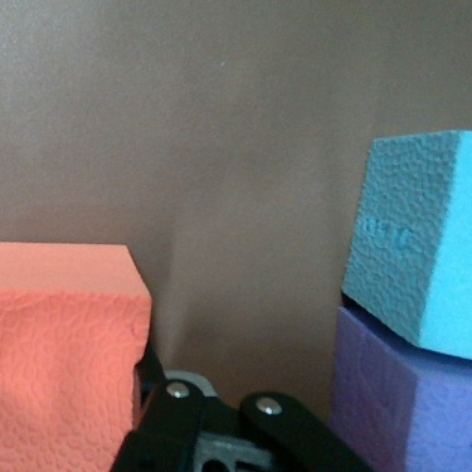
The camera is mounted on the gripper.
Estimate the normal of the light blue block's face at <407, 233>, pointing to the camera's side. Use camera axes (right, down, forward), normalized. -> [-0.97, -0.17, -0.16]
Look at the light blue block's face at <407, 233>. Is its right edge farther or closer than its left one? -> Closer.
